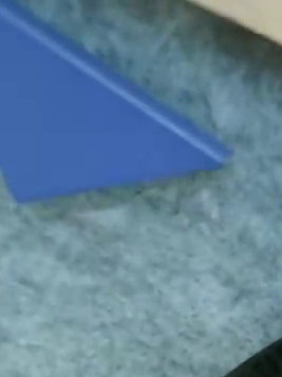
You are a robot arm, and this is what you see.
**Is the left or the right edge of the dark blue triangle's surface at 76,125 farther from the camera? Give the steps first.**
Normal (right, down, forward): (-0.42, 0.22, -0.88)
Result: The left edge.

